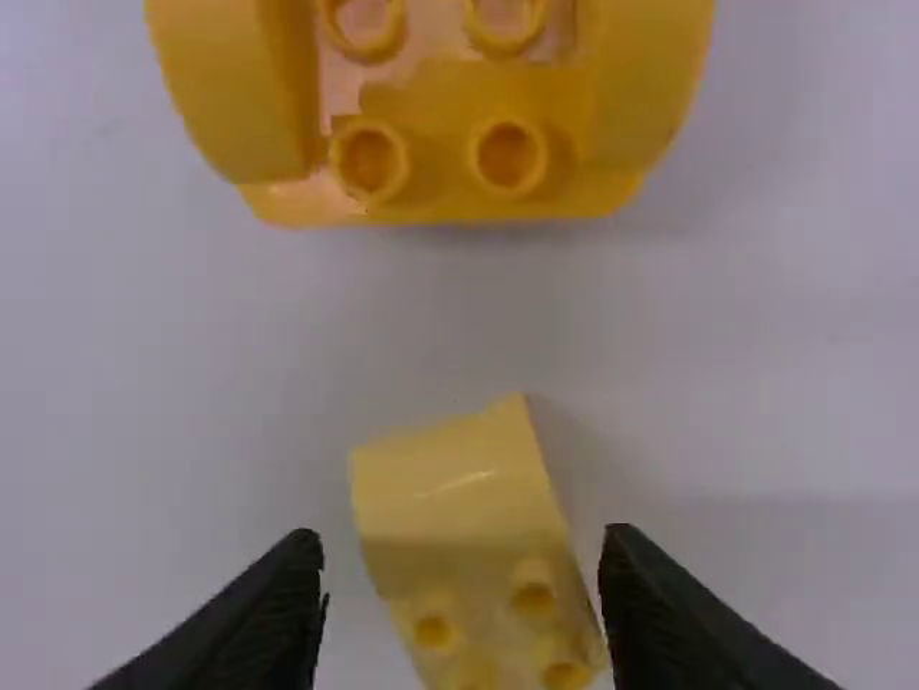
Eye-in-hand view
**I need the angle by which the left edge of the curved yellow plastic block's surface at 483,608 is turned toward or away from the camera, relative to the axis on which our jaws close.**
1° away from the camera.

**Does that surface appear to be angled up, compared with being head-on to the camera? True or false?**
False.

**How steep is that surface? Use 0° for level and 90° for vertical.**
5°.

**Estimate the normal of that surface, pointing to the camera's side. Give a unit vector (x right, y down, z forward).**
[-0.02, 0.23, -0.97]

